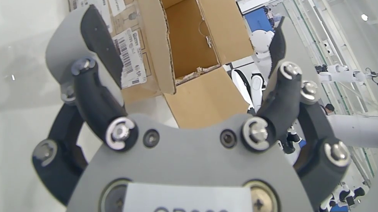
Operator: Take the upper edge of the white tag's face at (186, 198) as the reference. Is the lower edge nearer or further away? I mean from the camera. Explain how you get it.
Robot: Normal (right, down, forward): (-0.01, -0.55, -0.84)
Result: nearer
